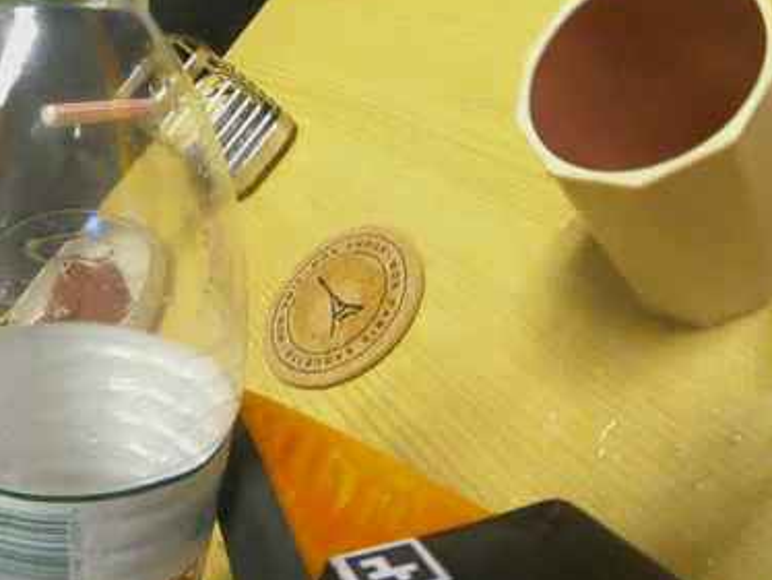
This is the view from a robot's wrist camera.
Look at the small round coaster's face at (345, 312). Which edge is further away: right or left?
left
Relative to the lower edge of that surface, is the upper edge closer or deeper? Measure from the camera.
deeper
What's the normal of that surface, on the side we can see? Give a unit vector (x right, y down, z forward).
[-0.54, -0.50, -0.68]
